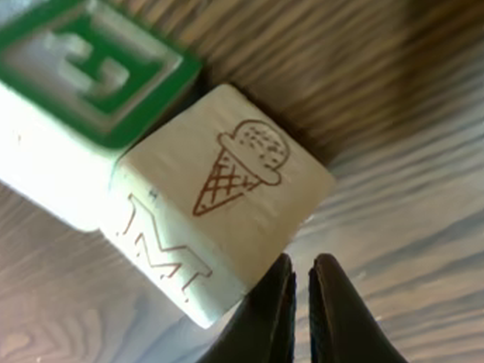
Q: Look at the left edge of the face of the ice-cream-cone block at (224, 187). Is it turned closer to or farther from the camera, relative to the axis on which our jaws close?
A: closer to the camera
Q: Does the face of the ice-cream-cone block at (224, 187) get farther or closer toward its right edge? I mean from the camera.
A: farther
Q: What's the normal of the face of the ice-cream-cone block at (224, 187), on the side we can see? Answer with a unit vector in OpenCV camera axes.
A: [0.32, -0.39, -0.87]
